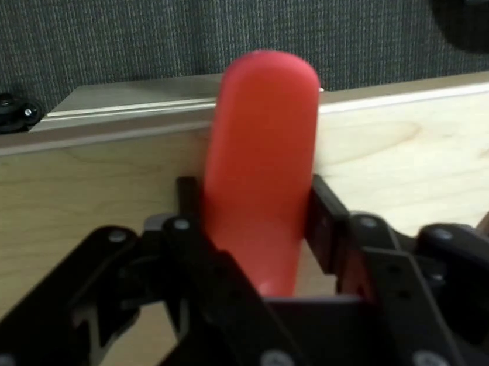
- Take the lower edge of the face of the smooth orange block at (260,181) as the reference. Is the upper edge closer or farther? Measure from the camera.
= closer
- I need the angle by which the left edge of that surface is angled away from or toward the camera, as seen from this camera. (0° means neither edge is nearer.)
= toward the camera by 7 degrees
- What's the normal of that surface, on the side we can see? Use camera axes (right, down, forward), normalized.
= [0.09, 0.35, -0.93]
